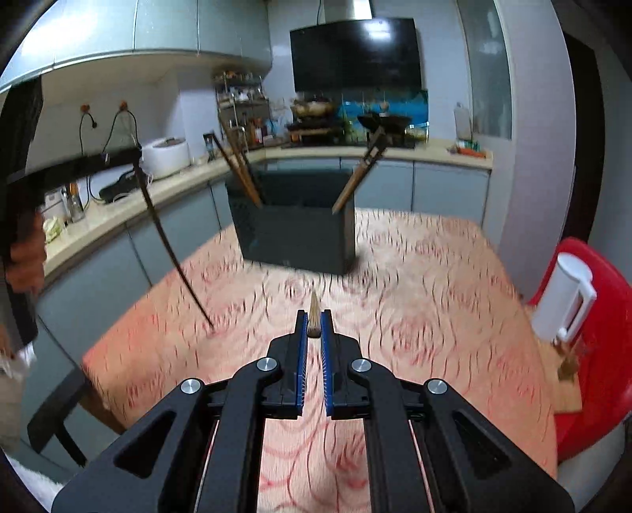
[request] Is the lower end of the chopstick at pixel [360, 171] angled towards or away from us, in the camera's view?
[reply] away
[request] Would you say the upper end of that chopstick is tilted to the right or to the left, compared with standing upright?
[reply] right
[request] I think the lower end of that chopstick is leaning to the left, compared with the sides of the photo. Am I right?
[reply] yes
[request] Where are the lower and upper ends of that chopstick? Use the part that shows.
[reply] [333, 213] and [388, 130]
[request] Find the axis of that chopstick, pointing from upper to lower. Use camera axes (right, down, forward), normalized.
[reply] x=-0.39, y=0.56, z=0.73
